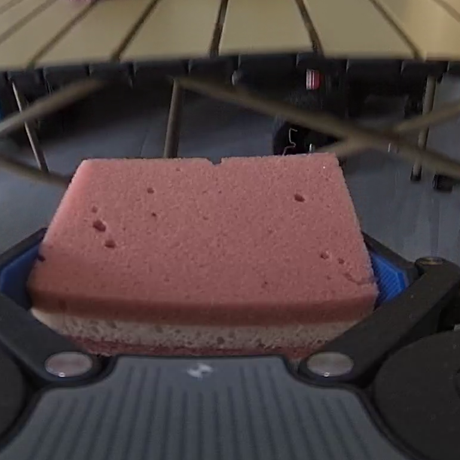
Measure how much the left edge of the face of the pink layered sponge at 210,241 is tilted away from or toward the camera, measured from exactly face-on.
3° away from the camera

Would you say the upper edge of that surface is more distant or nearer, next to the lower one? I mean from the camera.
more distant

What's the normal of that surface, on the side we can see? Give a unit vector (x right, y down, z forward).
x=-0.01, y=-0.73, z=-0.68

